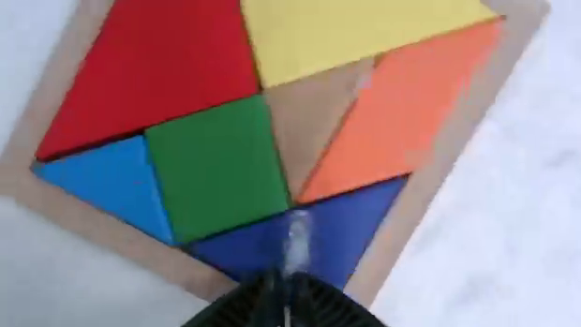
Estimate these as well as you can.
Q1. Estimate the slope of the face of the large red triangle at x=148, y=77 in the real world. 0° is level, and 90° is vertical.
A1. 2 degrees.

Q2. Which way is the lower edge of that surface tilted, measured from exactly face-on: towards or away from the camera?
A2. Towards.

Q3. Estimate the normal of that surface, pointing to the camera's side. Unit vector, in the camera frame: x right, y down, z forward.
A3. (-0.03, -0.10, -0.99)

